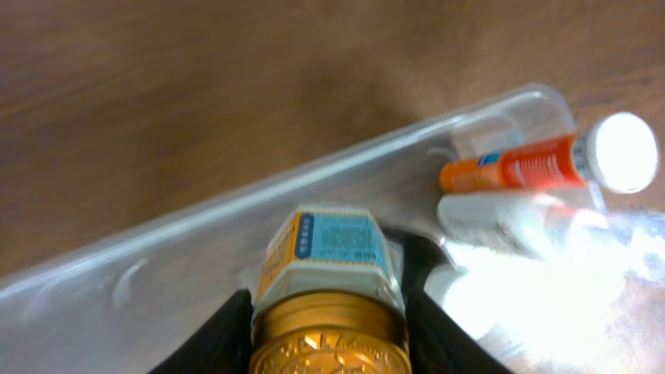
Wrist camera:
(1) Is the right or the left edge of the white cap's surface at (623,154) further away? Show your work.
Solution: Normal (right, down, forward): x=0.21, y=-0.03, z=-0.98
Result: The right edge.
